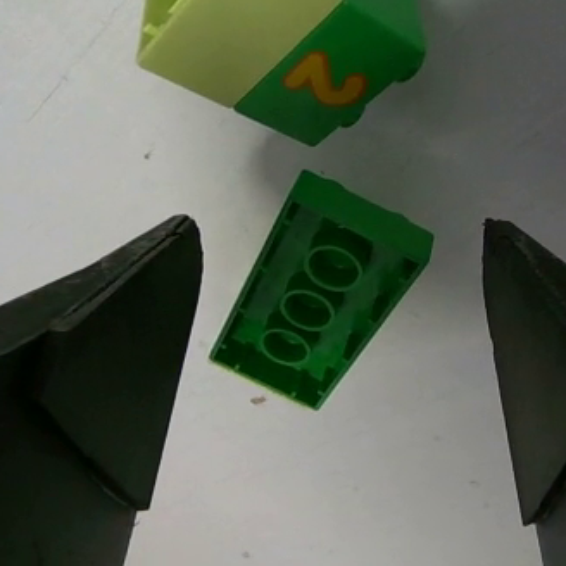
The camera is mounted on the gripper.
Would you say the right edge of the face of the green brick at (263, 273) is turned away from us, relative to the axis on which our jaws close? No
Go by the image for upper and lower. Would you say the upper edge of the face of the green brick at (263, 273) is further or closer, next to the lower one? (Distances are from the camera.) Closer
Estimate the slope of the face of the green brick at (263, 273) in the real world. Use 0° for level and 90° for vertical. 2 degrees
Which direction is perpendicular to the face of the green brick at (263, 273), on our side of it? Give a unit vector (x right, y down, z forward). [-0.28, 0.69, -0.67]
